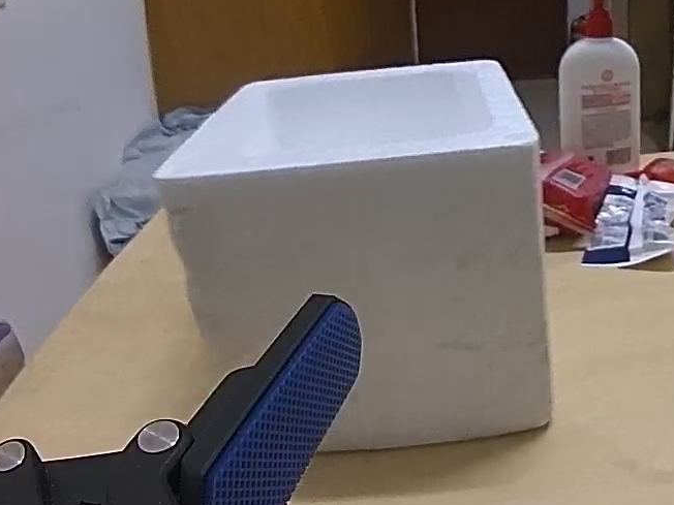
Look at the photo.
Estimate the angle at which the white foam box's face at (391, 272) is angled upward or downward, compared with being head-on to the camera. downward by 30 degrees
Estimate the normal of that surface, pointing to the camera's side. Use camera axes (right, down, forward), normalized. (-0.12, 0.47, -0.88)
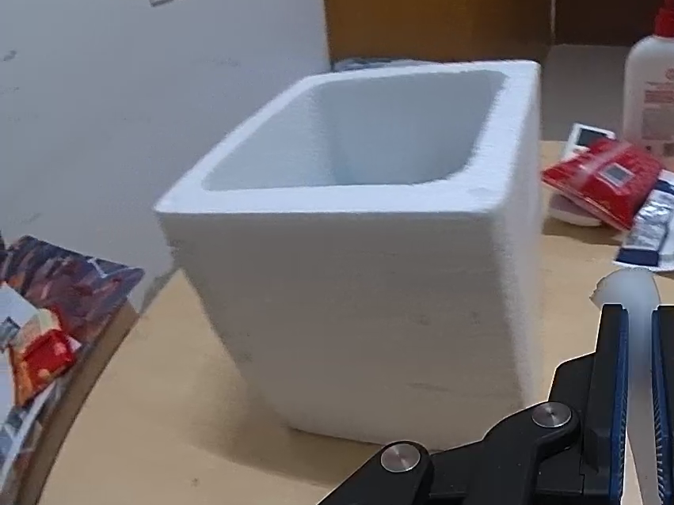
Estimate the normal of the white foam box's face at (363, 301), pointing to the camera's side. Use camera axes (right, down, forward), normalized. (-0.37, 0.61, -0.70)
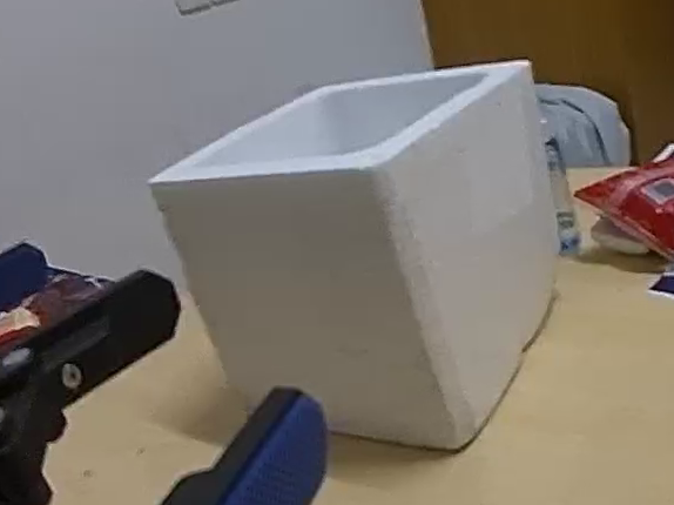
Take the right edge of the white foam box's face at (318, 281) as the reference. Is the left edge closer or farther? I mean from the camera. farther
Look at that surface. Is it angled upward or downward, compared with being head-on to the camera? downward
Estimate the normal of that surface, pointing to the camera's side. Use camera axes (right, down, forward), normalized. (-0.56, 0.47, -0.68)
